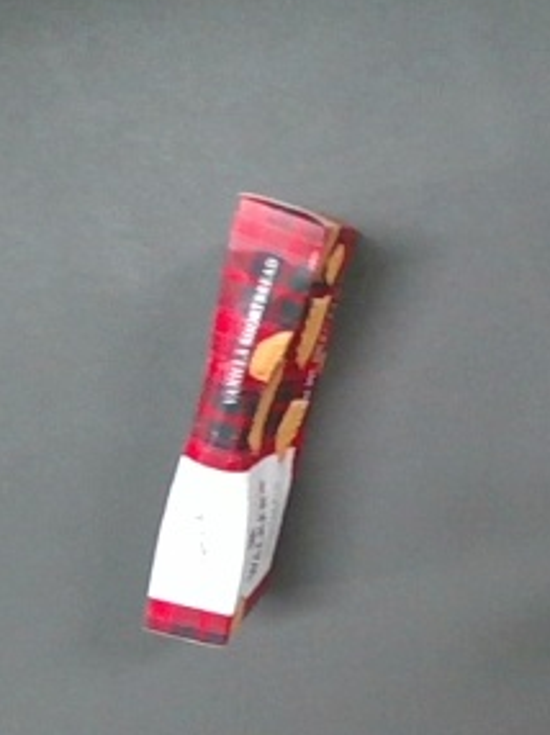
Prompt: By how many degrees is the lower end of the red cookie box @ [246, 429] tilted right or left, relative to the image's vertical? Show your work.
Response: Ends: lower [191, 639]; upper [304, 211]
Result: left by 15 deg

